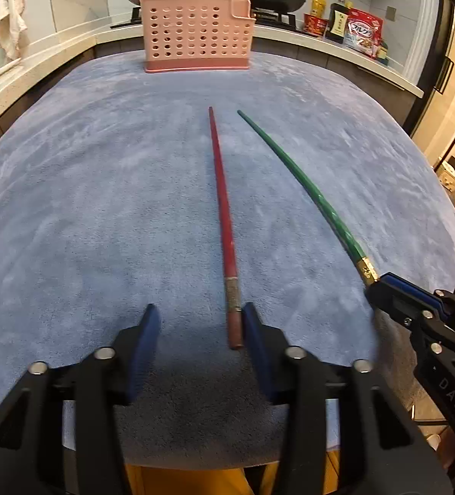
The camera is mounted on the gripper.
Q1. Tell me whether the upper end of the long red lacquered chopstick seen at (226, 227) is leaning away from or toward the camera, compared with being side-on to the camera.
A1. away

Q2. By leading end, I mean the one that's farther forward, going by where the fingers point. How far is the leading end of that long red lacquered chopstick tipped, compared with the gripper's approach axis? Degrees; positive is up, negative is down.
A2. 45

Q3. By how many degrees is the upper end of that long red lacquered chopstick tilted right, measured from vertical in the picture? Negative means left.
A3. -6

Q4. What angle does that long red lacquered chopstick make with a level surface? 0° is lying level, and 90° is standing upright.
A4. 1°

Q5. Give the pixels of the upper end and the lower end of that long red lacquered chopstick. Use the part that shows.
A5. (210, 107) and (236, 349)

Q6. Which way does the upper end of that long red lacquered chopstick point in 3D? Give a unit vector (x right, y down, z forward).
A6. [-0.09, -0.87, 0.49]

